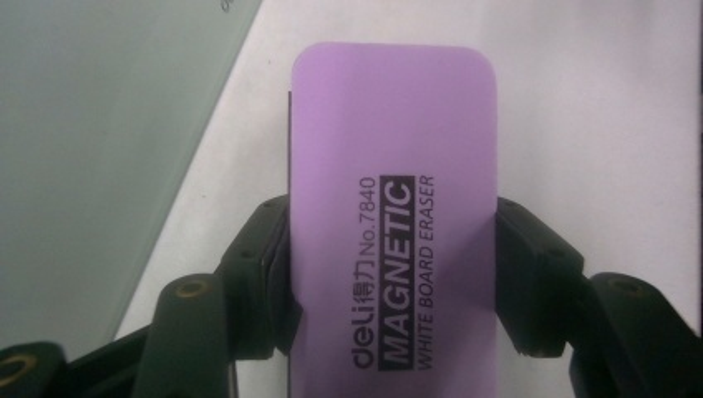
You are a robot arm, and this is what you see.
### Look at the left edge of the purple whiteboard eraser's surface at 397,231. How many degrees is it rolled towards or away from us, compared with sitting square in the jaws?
Towards by 4 deg.

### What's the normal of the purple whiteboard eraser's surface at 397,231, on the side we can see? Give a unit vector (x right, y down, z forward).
(0.07, -0.06, -1.00)

